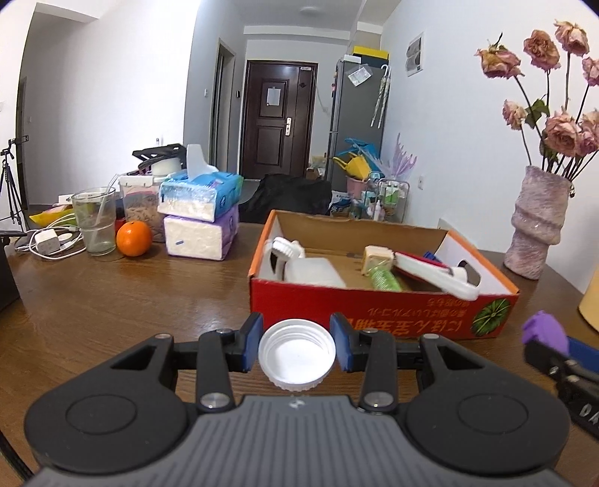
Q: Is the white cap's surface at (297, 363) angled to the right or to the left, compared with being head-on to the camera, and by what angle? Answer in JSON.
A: {"direction": "left", "degrees": 1}
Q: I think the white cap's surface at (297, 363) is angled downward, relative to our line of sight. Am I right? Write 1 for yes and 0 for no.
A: 0
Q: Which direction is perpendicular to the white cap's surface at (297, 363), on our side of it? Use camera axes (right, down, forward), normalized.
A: x=0.00, y=-0.76, z=-0.64
